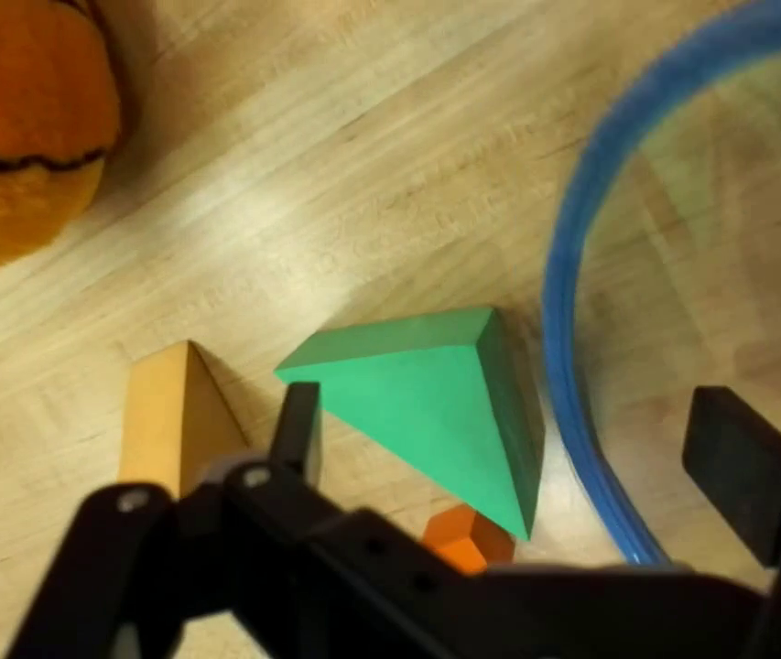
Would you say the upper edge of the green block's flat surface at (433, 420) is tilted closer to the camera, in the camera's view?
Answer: Yep.
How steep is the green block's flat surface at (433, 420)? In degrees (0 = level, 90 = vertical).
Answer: 1 degree.
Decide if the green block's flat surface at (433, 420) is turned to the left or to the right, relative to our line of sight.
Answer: To the left.
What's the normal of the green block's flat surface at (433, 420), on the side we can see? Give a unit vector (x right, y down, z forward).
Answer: (-0.27, 0.34, -0.90)
